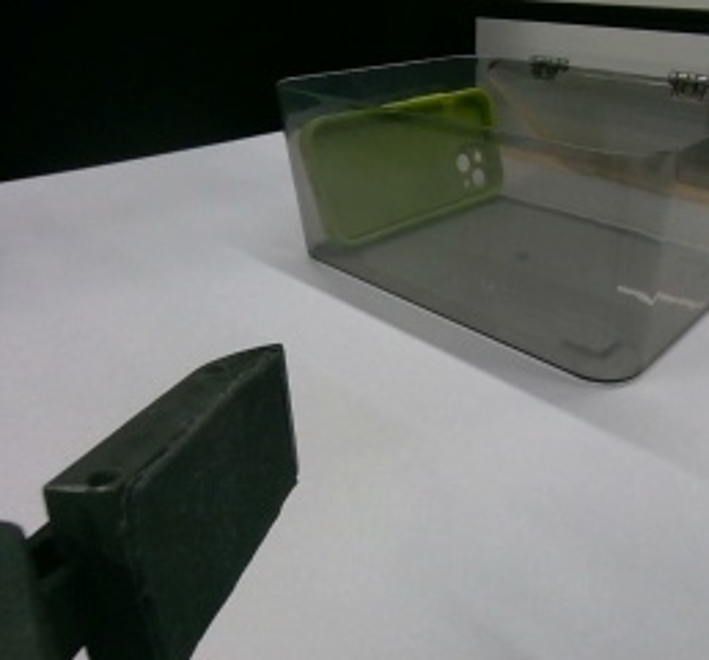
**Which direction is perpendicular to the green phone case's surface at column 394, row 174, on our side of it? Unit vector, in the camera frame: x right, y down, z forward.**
[-0.78, 0.41, -0.48]

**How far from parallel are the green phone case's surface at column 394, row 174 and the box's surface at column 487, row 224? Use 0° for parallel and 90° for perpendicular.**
1 deg.

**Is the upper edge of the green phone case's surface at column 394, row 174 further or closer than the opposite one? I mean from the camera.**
Closer.

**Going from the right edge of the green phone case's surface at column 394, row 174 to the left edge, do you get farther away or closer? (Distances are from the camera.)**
Farther away.

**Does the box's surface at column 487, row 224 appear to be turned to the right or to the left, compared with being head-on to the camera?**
To the left.

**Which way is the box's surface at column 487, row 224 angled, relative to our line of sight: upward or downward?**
Downward.

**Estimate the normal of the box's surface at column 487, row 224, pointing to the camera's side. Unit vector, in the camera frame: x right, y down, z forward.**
[-0.77, 0.42, -0.49]

